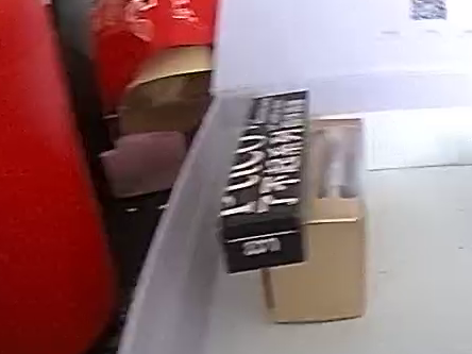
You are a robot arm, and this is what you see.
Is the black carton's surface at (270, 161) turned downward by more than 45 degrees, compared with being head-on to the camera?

no

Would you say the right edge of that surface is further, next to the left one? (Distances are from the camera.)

no

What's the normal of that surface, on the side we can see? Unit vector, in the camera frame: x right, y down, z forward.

x=-0.20, y=-0.89, z=-0.42

